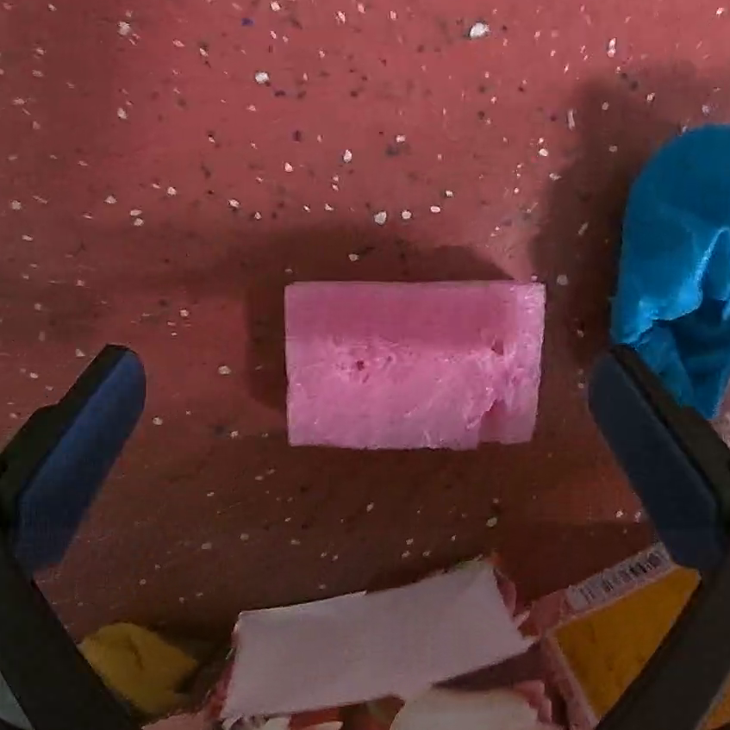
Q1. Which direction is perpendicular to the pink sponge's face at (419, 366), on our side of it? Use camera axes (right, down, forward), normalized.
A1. [-0.05, 0.25, -0.97]

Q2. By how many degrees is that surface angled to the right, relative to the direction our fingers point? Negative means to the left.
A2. -4

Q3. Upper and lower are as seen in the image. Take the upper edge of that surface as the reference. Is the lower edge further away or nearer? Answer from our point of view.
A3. Further away.

